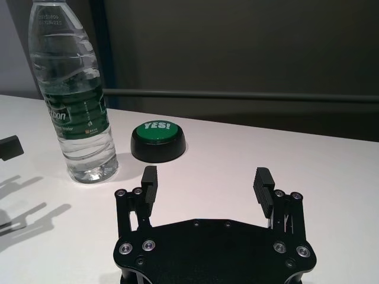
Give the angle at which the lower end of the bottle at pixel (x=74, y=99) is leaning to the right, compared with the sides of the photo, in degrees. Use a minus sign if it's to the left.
16
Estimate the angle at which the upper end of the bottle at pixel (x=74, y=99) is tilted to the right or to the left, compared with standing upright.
Left by 1 deg.
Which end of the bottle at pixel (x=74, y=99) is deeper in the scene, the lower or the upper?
Lower.
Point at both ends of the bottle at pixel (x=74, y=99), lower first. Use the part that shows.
(x=98, y=181) and (x=45, y=0)
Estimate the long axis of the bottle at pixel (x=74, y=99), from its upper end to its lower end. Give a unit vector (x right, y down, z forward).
(0.03, 0.87, 0.50)
